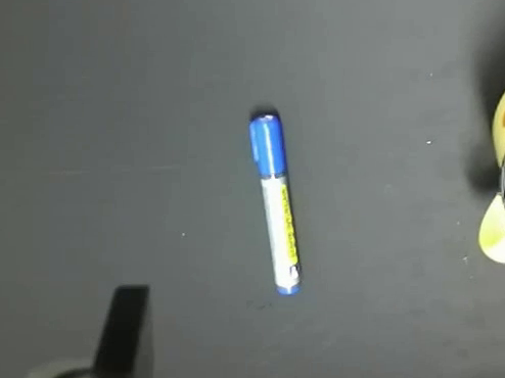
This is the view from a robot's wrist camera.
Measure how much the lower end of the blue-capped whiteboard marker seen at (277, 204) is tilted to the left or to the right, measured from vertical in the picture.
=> to the right by 8°
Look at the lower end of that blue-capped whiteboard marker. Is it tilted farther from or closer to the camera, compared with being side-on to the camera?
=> farther from the camera
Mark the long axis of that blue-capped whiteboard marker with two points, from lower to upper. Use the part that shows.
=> (290, 294) and (263, 113)
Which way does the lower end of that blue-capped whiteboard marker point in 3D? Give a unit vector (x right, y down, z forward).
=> (0.14, 0.90, 0.42)
